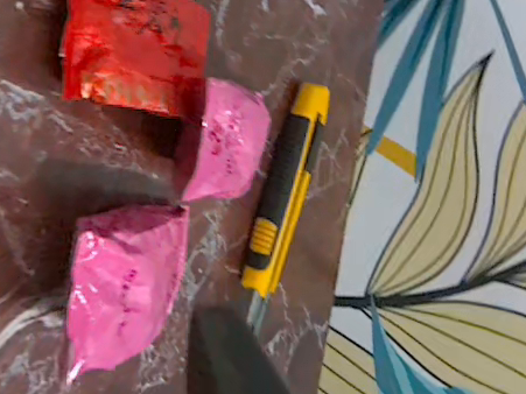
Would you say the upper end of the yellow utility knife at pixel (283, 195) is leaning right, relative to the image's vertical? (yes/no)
Yes

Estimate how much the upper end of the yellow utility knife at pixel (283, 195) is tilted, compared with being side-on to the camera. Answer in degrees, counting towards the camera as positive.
-11

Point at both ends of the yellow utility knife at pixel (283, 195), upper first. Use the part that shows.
(315, 82) and (249, 316)

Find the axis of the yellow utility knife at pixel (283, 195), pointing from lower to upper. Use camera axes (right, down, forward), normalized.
(0.33, -0.93, 0.18)

